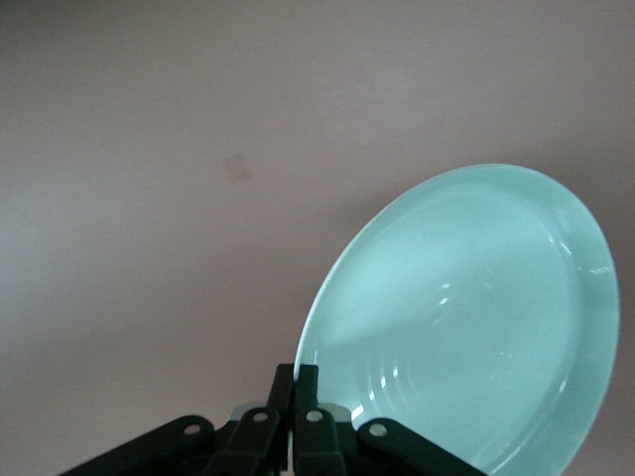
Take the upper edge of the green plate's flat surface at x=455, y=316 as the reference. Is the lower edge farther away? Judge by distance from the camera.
yes

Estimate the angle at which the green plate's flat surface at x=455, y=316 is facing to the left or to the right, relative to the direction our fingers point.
to the right by 18°

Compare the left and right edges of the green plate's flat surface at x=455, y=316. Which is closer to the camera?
the left edge

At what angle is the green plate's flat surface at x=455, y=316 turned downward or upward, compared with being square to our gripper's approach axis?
downward by 9°

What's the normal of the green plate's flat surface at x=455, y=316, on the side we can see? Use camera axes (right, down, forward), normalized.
(0.29, 0.21, -0.93)

